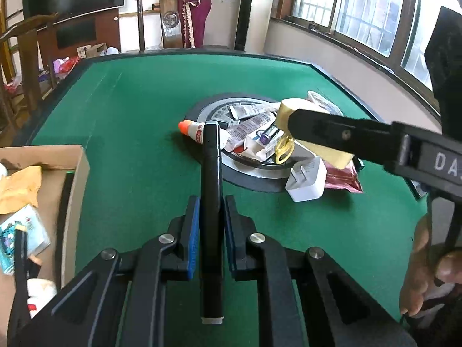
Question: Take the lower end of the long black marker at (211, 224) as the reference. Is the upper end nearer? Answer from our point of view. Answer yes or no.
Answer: No.

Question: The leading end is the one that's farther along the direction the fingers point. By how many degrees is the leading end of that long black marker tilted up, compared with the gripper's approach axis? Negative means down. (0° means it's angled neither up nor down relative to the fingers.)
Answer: 45

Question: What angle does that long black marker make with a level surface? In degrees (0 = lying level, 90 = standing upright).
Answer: 16 degrees.

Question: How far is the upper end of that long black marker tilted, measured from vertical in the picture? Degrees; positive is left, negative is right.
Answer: 0

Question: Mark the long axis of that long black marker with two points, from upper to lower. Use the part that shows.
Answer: (211, 121) and (211, 324)

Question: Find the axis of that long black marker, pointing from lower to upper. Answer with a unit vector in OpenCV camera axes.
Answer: (-0.05, -0.92, 0.38)

